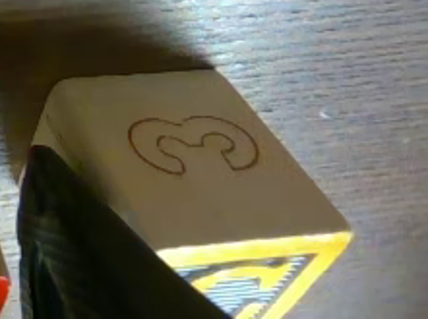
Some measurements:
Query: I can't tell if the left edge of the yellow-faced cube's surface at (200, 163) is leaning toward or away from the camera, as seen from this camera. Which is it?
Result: toward
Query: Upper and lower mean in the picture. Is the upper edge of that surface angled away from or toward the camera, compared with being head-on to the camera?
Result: away
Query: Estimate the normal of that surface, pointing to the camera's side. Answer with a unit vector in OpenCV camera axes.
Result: [0.38, -0.62, -0.68]
